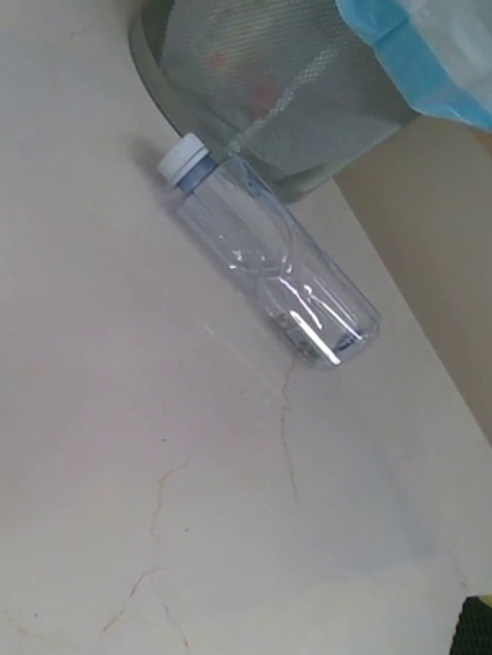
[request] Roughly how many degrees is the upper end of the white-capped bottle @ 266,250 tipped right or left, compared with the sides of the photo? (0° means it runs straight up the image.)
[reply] Left by 40 deg
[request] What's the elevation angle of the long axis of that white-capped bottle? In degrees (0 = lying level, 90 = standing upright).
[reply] 0 deg
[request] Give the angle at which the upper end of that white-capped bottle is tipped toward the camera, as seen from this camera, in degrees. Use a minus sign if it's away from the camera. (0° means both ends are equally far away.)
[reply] 6
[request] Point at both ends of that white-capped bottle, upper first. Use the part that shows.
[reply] 177,144 and 354,356
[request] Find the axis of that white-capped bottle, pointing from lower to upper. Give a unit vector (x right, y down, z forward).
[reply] x=-0.64, y=-0.75, z=-0.16
